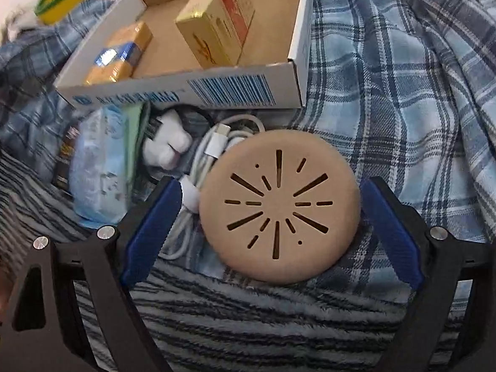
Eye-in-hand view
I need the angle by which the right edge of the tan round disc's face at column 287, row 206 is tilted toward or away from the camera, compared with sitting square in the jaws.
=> Toward the camera by 8 degrees.
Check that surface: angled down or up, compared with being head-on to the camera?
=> Up.
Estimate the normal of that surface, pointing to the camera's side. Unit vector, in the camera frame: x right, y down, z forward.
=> x=-0.23, y=-0.24, z=-0.94
